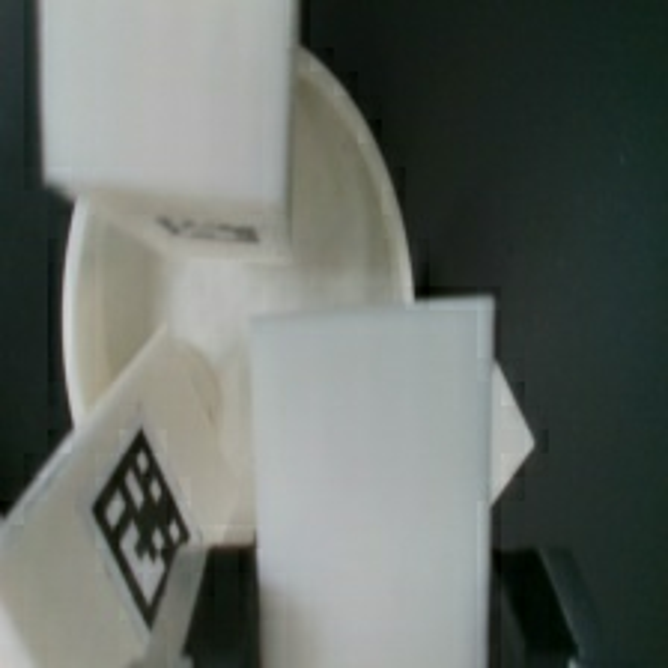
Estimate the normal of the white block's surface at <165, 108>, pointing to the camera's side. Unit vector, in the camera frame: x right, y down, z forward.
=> [0.05, 0.19, -0.98]
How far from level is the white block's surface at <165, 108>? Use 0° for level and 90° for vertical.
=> 4 degrees
